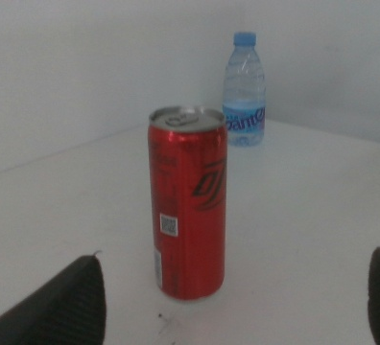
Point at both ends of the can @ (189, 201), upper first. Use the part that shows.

(188, 106) and (190, 299)

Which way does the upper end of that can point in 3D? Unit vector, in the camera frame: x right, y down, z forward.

x=-0.01, y=-0.88, z=-0.47

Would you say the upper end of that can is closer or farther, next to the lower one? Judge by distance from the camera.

Closer.

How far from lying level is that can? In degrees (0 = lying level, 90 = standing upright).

87 degrees.

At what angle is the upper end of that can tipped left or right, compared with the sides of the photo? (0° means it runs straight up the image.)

Left by 1 degree.

